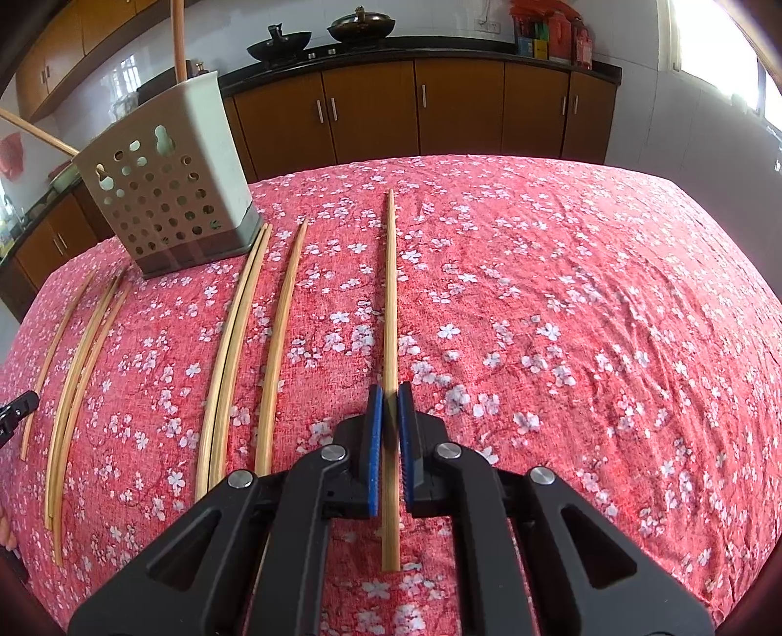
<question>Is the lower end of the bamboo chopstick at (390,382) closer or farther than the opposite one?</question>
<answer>closer</answer>
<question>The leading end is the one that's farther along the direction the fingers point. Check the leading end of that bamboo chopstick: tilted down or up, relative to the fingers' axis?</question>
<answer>up</answer>
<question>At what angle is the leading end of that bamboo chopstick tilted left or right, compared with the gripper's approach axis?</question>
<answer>0 degrees</answer>
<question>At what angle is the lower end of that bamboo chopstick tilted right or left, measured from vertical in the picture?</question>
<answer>0 degrees</answer>
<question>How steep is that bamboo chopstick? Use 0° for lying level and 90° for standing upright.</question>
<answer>0 degrees</answer>
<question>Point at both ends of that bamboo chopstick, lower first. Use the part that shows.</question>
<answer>(390,571) and (391,189)</answer>
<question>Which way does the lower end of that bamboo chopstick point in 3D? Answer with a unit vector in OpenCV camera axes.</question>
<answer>[0.00, 0.77, -0.64]</answer>
